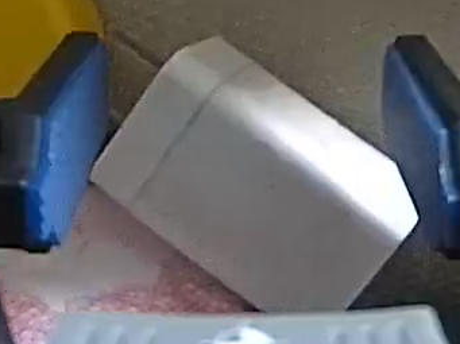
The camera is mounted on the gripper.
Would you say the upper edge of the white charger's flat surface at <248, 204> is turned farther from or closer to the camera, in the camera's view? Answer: closer to the camera
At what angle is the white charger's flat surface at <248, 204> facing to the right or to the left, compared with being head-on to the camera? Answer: 21° to the left
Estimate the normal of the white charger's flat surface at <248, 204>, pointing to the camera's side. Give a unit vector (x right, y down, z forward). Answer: (-0.36, 0.22, -0.91)
